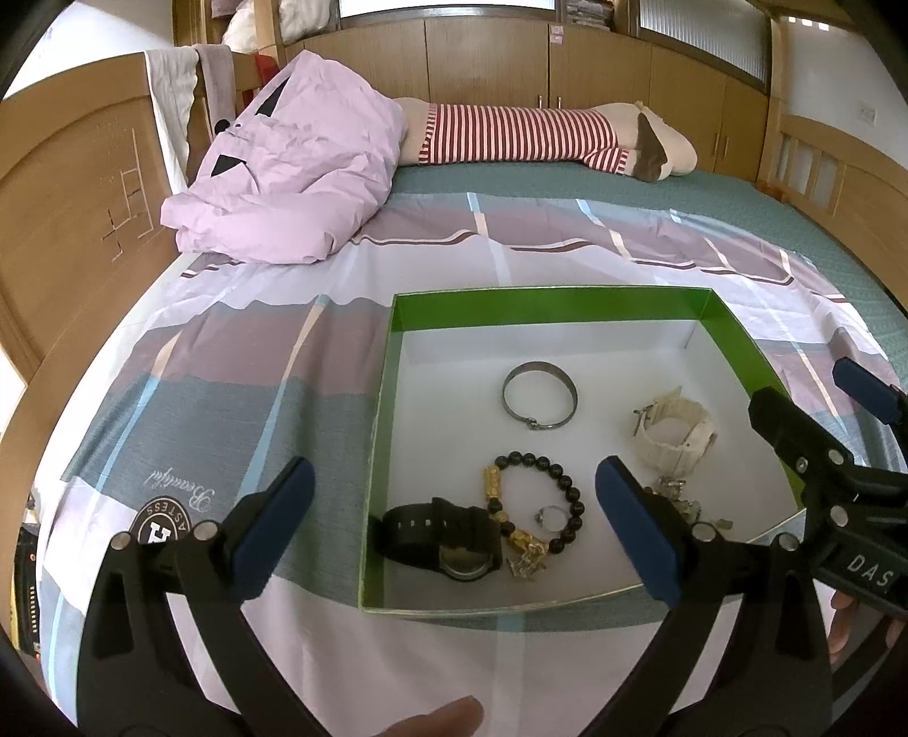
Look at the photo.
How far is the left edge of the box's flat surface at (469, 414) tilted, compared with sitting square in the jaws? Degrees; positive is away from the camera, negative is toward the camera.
4
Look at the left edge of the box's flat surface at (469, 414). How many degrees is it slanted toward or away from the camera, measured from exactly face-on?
away by 1 degree
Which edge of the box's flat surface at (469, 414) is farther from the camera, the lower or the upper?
upper
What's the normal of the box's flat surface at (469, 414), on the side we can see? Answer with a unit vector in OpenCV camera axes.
x=-0.05, y=-0.68, z=-0.74
